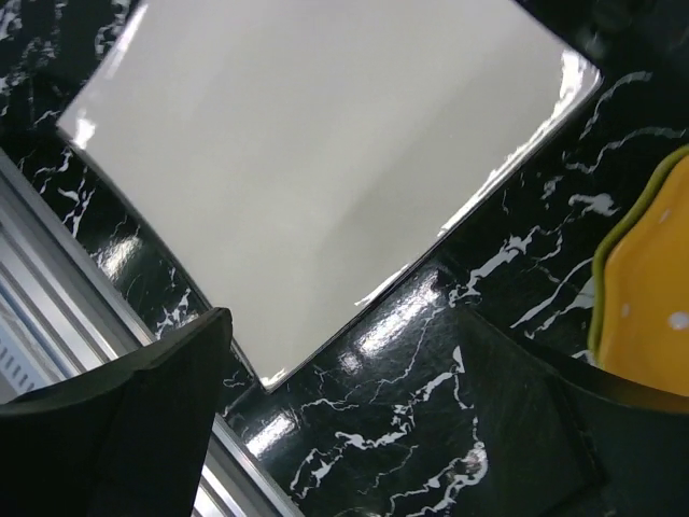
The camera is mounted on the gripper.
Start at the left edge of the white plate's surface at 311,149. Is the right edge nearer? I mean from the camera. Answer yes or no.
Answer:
yes
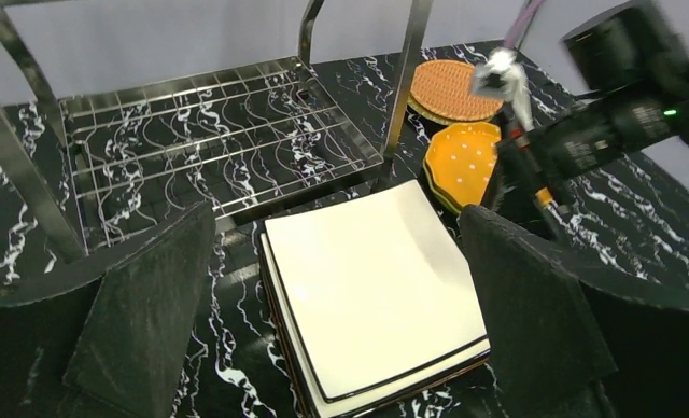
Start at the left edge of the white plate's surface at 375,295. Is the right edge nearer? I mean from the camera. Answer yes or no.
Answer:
no
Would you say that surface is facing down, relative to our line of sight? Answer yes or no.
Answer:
no
